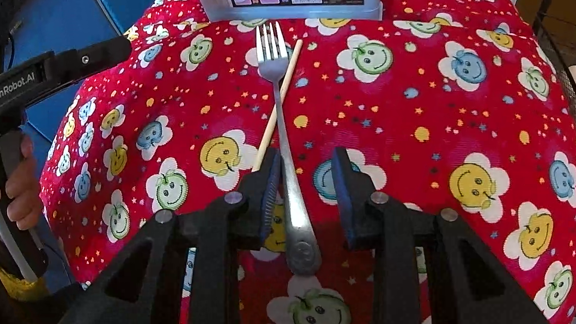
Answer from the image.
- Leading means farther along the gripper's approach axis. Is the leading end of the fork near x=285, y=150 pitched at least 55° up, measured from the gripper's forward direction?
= No.
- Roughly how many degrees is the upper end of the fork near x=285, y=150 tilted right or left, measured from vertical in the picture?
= 9° left.
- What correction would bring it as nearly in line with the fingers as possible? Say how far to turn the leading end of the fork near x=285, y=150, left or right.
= Turn it 12° right.
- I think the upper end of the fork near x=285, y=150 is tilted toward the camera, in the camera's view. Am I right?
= No.
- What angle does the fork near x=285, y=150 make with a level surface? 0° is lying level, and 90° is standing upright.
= 0°.
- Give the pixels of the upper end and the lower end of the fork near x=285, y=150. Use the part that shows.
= x=268, y=23 and x=308, y=275
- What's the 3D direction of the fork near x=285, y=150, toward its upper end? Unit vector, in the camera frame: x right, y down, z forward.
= (-0.14, -0.89, 0.43)
